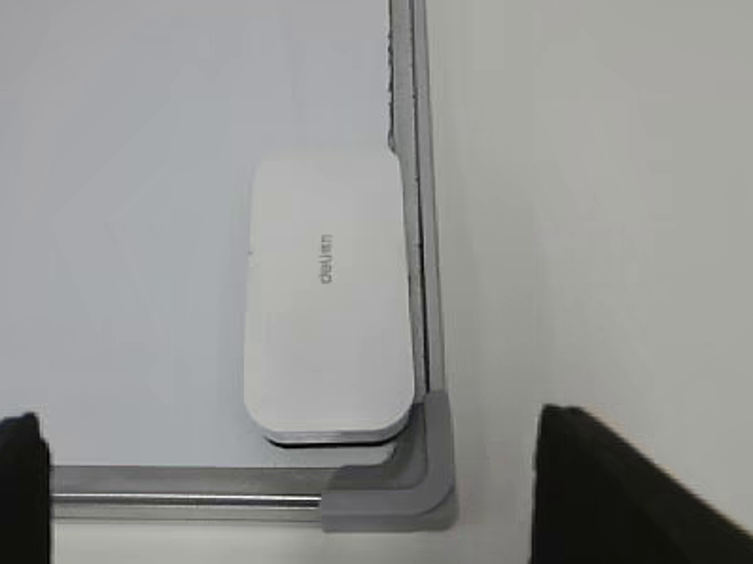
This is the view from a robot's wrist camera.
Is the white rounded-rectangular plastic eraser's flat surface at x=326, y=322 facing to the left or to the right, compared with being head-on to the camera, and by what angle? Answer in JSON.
{"direction": "left", "degrees": 4}

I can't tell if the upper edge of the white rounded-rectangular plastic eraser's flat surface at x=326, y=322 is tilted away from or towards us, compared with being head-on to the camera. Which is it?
away

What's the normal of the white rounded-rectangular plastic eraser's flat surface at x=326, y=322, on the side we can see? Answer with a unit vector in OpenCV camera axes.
(-0.01, -0.59, -0.81)

